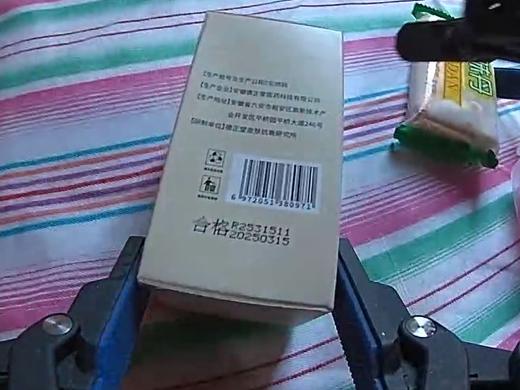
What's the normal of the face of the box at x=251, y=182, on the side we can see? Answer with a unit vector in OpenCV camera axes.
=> x=0.03, y=-0.35, z=-0.94
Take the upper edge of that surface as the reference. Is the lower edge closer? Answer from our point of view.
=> Yes
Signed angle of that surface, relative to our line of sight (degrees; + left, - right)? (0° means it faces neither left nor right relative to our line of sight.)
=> -1
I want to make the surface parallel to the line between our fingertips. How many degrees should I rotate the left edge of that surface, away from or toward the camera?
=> Turn it 2° toward the camera
